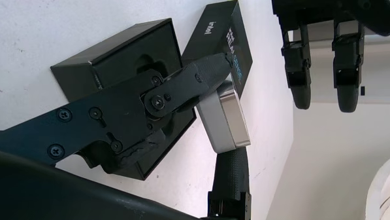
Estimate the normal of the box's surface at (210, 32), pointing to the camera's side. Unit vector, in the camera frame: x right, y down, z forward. x=-0.31, y=-0.63, z=-0.71
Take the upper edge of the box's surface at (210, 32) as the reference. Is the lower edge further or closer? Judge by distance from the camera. Closer
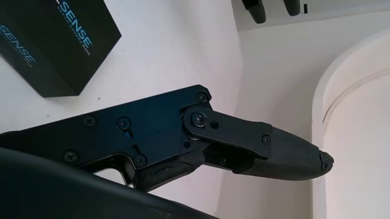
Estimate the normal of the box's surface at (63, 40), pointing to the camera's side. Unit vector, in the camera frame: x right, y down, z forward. x=0.92, y=0.10, z=-0.39
